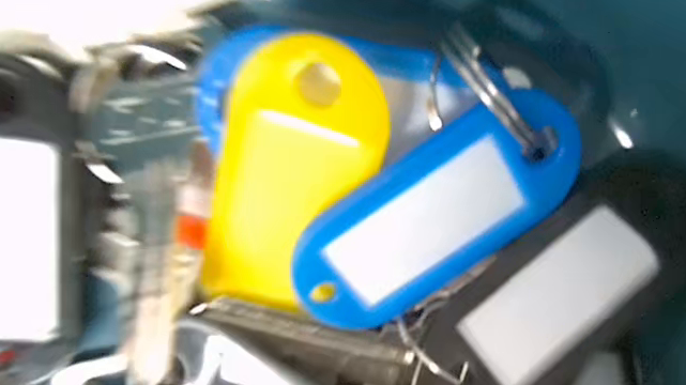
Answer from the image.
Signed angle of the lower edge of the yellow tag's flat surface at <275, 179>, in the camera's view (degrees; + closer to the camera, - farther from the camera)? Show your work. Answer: Normal (right, down, forward): (-0.14, 0.35, -0.93)
Result: -20
